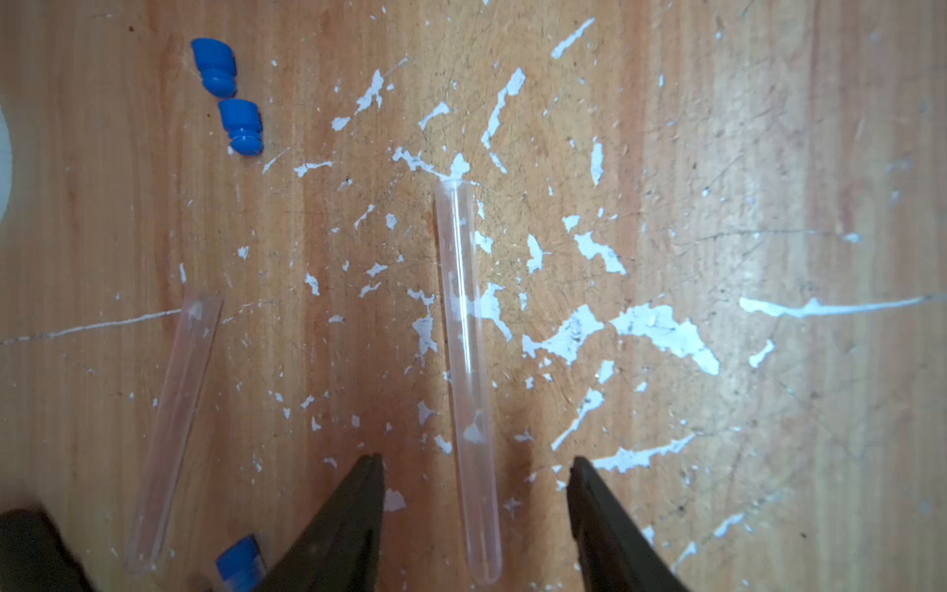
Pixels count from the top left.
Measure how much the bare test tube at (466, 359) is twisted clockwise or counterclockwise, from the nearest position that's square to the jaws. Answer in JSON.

{"direction": "counterclockwise", "degrees": 5}

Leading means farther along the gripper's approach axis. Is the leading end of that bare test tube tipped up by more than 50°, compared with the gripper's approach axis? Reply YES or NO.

YES

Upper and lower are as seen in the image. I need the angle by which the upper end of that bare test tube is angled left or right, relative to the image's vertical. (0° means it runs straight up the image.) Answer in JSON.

{"direction": "left", "degrees": 5}

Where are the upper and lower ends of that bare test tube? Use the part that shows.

(452, 179) and (485, 584)

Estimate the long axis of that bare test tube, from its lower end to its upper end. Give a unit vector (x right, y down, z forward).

[-0.09, -1.00, -0.01]

